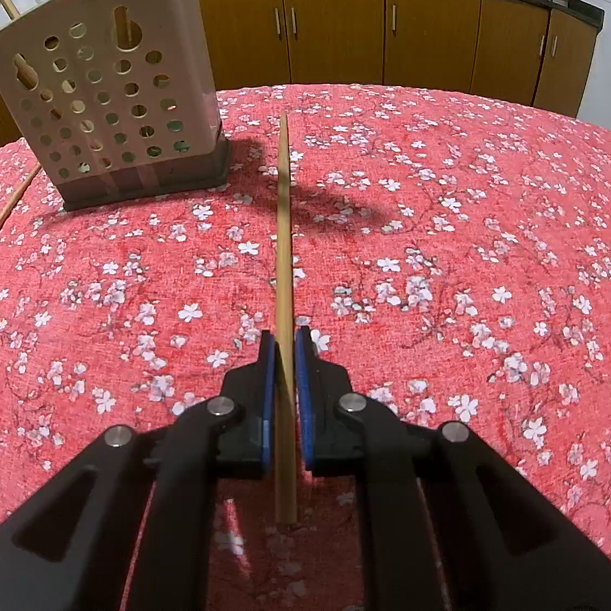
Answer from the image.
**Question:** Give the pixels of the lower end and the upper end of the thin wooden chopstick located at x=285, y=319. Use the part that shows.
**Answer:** x=286, y=523 and x=283, y=112

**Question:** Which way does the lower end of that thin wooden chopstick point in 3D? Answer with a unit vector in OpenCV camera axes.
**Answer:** [0.04, 0.84, -0.53]

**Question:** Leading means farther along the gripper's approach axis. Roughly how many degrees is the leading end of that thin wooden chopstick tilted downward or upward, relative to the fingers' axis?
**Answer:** 35 degrees up.

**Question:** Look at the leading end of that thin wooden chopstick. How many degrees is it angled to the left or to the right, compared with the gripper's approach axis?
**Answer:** 1 degree left.

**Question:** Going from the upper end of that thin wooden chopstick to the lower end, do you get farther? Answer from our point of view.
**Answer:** No.

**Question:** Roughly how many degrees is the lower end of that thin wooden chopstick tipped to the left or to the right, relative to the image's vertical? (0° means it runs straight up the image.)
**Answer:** 0 degrees.

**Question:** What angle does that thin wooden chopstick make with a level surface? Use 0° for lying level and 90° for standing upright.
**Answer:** 1 degree.

